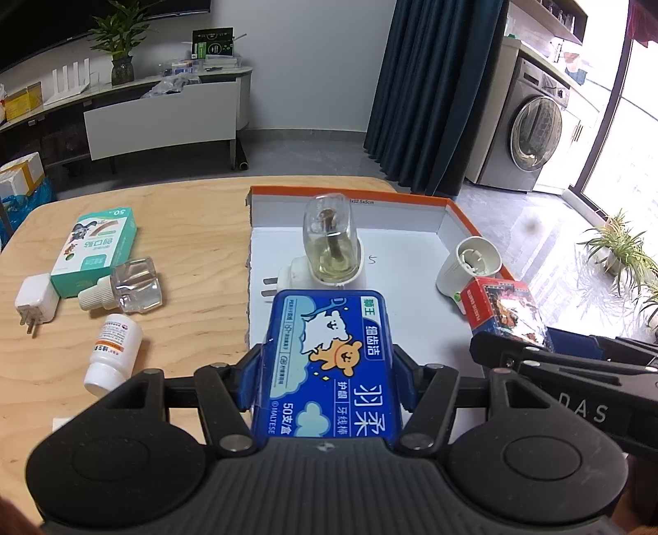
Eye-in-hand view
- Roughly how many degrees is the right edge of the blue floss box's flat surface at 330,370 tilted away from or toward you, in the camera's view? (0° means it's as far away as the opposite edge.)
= 1 degree away
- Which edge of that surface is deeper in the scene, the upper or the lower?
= Upper
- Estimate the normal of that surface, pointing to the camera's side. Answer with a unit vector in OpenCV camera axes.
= x=0.01, y=-0.75, z=-0.66
